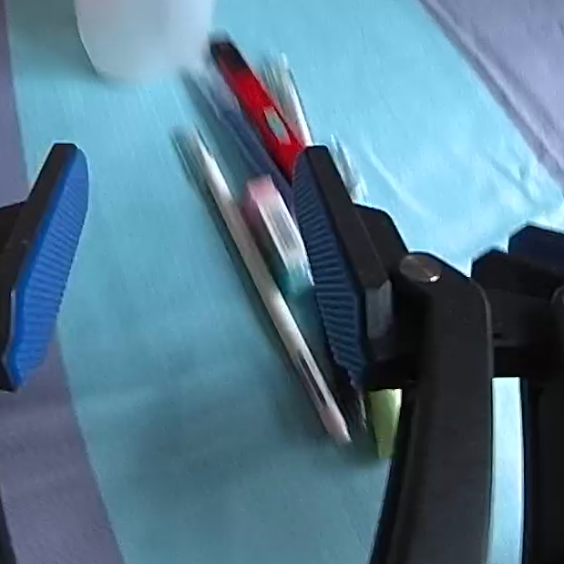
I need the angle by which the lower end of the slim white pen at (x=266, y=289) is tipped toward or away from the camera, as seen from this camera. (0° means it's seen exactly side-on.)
toward the camera by 15°
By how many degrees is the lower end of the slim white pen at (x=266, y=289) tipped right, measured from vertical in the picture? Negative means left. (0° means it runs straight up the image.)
27
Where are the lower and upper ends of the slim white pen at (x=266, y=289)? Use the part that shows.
(x=346, y=444) and (x=188, y=128)
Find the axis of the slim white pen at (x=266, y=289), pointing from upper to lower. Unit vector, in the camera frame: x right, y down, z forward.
x=0.44, y=0.87, z=-0.24
